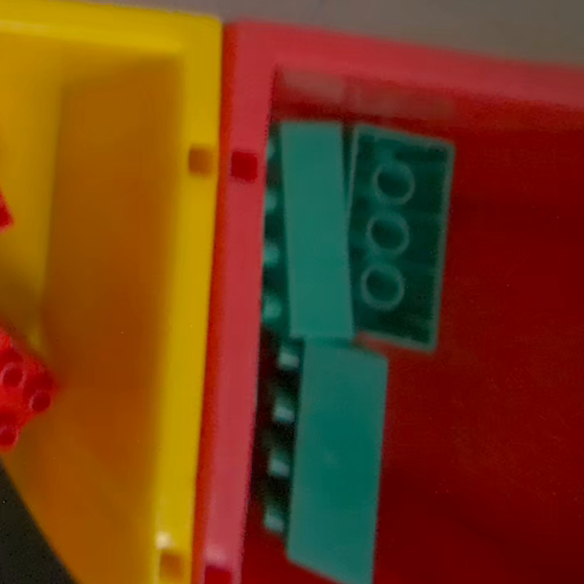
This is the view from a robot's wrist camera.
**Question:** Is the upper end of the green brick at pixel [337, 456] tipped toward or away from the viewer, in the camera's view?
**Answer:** toward

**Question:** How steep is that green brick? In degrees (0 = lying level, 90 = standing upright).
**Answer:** 1 degree

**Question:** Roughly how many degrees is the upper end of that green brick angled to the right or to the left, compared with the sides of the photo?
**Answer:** right by 4 degrees

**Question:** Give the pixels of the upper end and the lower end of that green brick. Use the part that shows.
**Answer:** [345, 343] and [328, 582]

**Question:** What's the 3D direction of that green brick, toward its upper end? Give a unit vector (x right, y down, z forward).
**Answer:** [0.17, -0.98, -0.11]

